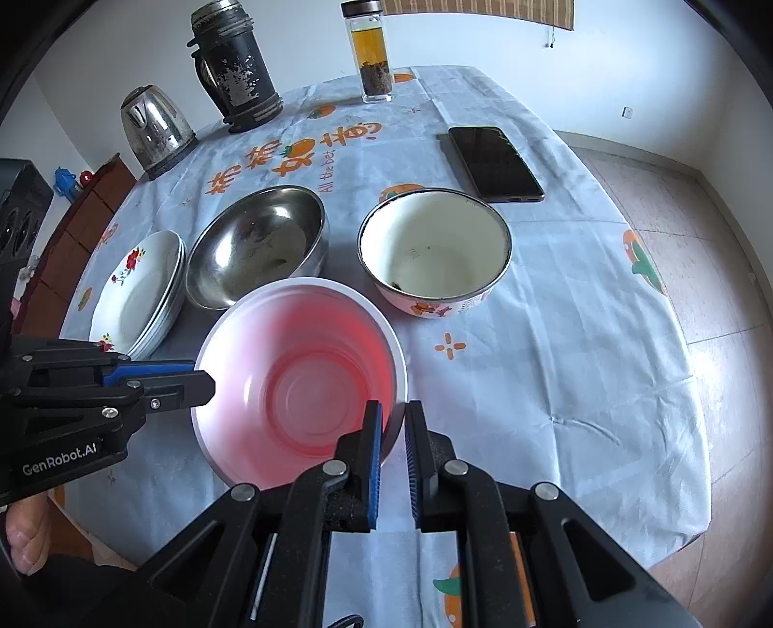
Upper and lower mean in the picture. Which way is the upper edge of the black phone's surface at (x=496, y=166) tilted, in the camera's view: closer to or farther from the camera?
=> Farther from the camera
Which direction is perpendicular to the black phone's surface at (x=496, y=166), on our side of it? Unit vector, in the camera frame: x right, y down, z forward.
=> (-0.15, -0.46, -0.87)
